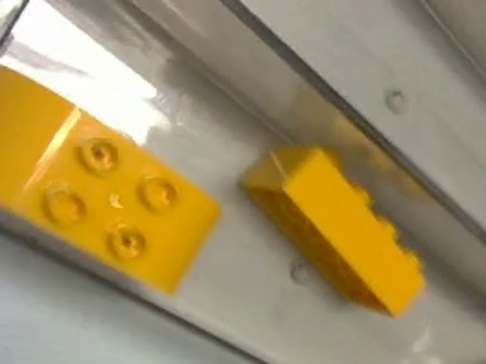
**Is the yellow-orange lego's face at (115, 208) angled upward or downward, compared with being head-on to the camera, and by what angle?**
2° down.

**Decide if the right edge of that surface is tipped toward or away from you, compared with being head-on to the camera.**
Away.

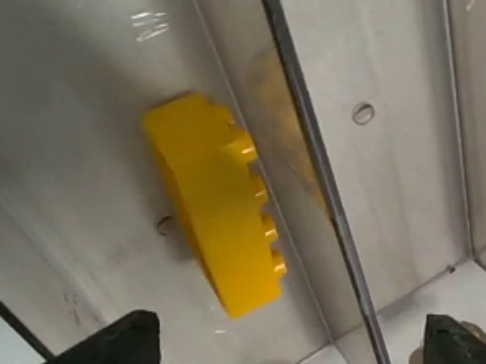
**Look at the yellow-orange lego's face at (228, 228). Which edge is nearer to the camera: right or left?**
Left.

